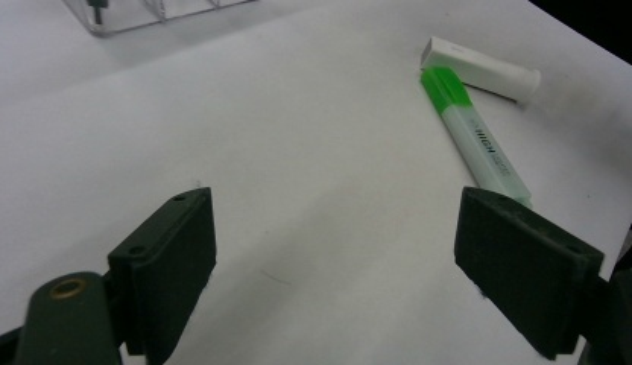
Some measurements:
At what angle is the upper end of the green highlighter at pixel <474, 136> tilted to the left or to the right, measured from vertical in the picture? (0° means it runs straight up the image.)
32° left
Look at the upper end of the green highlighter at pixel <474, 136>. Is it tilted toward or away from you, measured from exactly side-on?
away
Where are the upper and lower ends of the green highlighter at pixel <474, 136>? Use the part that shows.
<428, 66> and <521, 211>
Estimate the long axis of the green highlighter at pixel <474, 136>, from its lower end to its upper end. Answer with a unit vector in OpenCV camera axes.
[-0.26, -0.84, 0.48]
